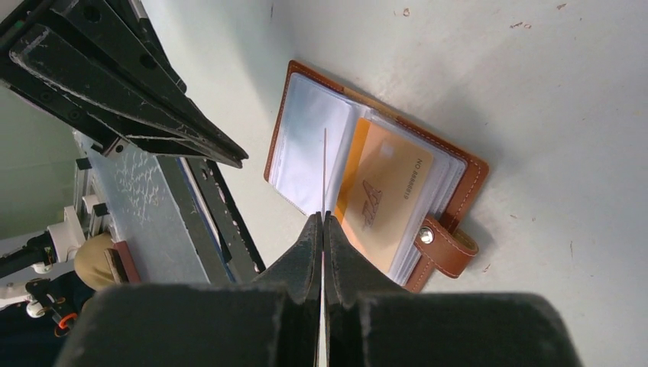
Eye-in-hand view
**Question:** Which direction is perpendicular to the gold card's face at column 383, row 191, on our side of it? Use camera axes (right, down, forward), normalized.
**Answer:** (-0.73, 0.18, -0.66)

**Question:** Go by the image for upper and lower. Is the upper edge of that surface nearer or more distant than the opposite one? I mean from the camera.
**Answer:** nearer

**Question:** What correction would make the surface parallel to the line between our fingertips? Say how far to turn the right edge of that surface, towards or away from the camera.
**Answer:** turn it 47° away from the camera

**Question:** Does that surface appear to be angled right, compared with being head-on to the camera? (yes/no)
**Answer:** no

